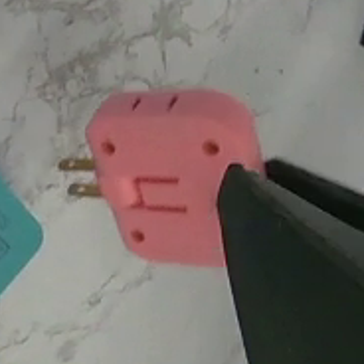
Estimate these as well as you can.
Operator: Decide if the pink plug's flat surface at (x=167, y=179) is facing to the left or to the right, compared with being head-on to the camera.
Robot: Left.
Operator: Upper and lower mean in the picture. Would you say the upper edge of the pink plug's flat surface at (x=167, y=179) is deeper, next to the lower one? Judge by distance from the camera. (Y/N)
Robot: N
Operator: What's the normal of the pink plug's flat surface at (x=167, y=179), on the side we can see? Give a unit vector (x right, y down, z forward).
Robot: x=-0.33, y=0.58, z=-0.74
